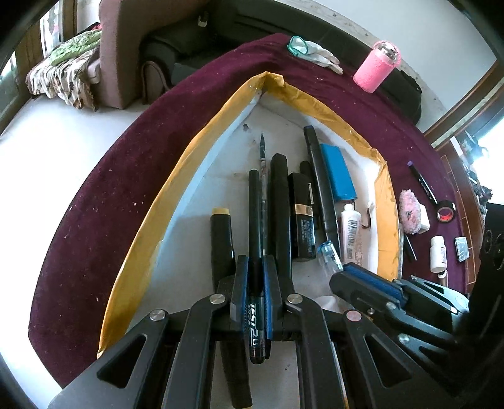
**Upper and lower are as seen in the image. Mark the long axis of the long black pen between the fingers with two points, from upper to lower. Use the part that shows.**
(254, 169) and (256, 363)

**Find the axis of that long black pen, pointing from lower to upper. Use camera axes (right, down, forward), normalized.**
[0.00, -0.84, 0.54]

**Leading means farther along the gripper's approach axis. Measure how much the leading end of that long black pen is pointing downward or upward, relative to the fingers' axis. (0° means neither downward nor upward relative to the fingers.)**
45° upward

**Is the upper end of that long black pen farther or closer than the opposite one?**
farther

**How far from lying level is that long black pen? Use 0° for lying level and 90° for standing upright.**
8°

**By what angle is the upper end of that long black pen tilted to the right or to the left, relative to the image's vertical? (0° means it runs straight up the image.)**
1° to the left

